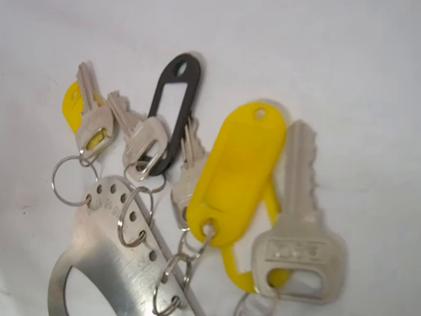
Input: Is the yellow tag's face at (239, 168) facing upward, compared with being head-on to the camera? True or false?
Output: true
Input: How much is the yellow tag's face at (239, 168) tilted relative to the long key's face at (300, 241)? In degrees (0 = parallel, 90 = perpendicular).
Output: 4 degrees
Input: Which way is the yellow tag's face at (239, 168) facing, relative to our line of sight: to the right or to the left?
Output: to the left
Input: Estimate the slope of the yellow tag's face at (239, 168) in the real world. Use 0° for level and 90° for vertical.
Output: 4 degrees
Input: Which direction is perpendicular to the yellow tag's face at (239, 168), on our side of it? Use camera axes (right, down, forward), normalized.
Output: [-0.38, -0.34, -0.86]
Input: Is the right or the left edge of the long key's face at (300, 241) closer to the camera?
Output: the right edge
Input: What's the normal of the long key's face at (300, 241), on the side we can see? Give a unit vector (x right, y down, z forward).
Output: [-0.44, -0.29, -0.85]
